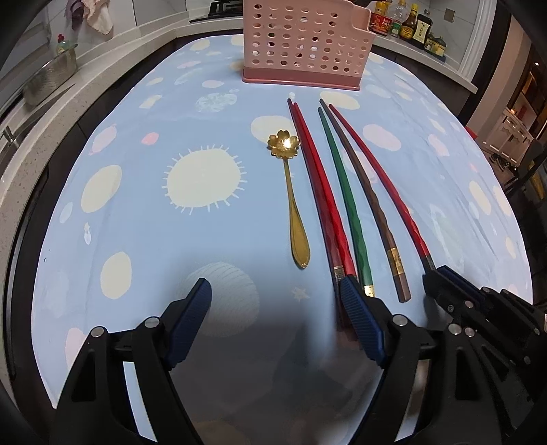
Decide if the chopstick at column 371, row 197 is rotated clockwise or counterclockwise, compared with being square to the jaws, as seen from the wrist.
counterclockwise
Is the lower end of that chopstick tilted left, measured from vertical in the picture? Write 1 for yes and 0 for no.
0
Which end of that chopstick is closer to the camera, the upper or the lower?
lower
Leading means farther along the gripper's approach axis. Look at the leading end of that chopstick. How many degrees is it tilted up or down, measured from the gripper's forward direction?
up by 46 degrees
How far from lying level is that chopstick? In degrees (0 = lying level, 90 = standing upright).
1 degree
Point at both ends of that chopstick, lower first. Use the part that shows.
column 405, row 302 and column 320, row 99
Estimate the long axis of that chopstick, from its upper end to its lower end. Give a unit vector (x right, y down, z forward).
x=0.13, y=0.87, z=-0.47
